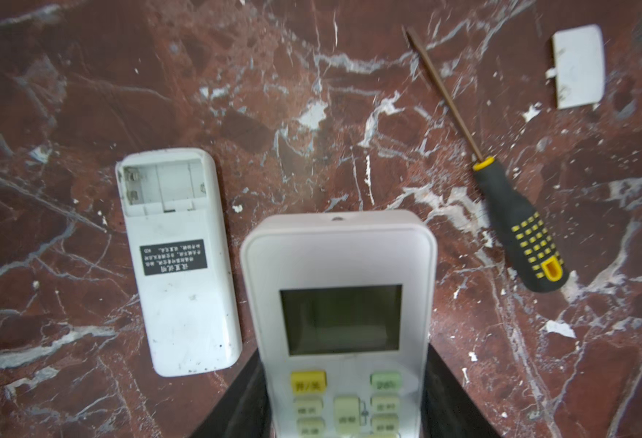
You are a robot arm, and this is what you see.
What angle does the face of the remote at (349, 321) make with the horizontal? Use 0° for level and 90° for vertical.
14°
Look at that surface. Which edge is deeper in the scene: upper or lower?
Lower
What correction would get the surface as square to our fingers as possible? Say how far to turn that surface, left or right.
Turn it 1° left
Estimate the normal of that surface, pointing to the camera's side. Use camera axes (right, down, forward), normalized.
[-0.08, 0.33, -0.94]
